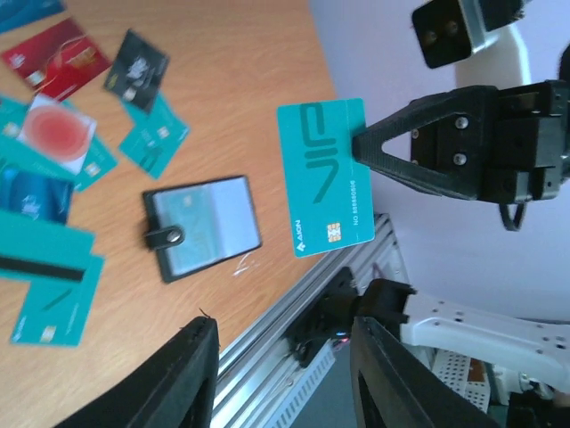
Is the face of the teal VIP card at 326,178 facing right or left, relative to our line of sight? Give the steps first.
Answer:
Normal (right, down, forward): (0.29, 0.17, -0.94)
Result: Right.
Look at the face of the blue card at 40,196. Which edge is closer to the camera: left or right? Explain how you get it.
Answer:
Normal (right, down, forward): (0.74, -0.09, -0.67)
Result: Left.
